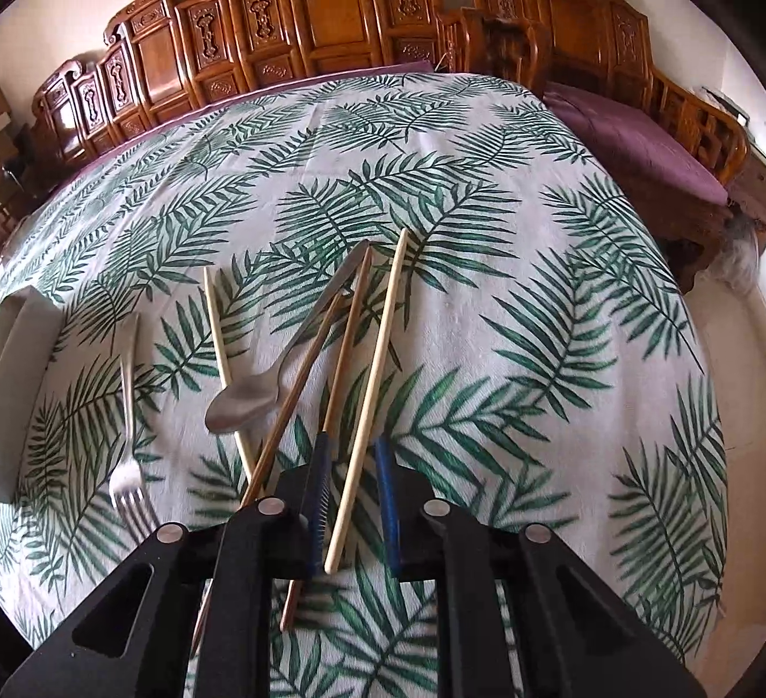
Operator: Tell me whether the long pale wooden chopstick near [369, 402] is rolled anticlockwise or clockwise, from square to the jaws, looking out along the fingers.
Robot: clockwise
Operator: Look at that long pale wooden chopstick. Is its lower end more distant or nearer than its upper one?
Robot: nearer
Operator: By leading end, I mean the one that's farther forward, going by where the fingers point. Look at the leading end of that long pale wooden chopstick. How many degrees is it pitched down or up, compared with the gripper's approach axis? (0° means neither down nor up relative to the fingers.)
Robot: 50 degrees up
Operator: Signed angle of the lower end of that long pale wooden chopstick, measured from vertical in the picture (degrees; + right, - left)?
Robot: -12
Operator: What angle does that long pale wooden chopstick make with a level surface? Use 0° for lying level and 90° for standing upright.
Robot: 0 degrees
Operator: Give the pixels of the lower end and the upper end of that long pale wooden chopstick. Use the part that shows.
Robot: [330, 574] and [404, 228]
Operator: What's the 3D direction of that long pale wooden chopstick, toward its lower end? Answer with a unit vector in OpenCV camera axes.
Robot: x=-0.18, y=0.87, z=-0.47
